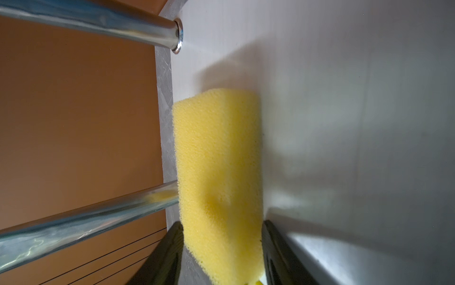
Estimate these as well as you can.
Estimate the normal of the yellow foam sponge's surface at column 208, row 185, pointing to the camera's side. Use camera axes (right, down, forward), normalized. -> (-0.72, 0.09, -0.69)
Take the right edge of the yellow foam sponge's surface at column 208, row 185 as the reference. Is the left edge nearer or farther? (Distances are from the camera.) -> farther
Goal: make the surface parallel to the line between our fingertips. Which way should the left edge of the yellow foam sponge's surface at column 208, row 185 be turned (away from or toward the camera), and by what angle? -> turn it 48 degrees toward the camera
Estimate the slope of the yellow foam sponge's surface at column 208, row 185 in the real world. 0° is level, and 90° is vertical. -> 5 degrees
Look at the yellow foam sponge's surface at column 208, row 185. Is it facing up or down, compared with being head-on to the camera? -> down
